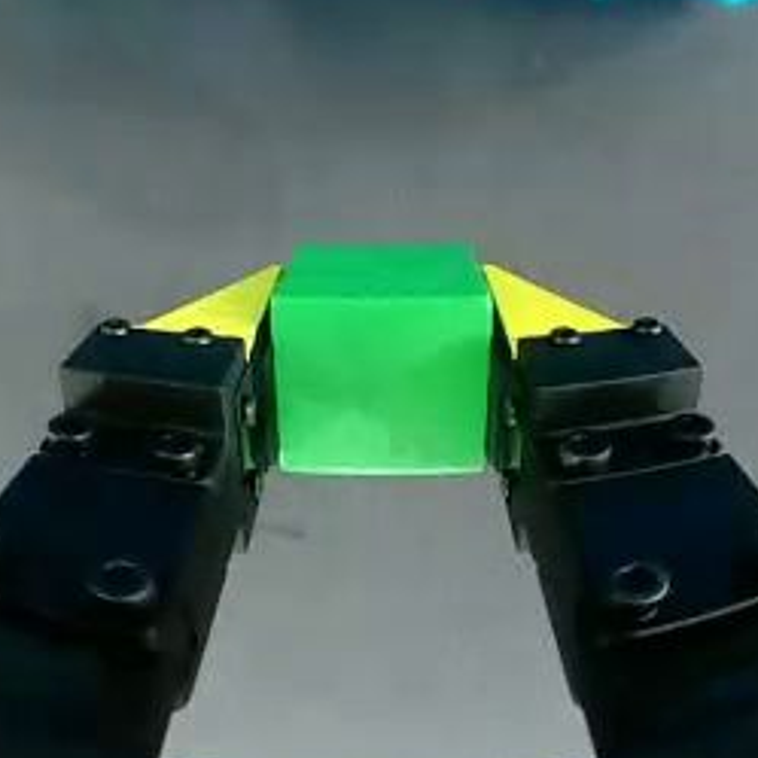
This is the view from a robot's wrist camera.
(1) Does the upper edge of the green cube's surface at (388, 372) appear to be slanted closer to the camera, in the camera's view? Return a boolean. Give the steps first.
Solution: Normal (right, down, forward): [-0.04, 0.35, -0.94]
Result: true
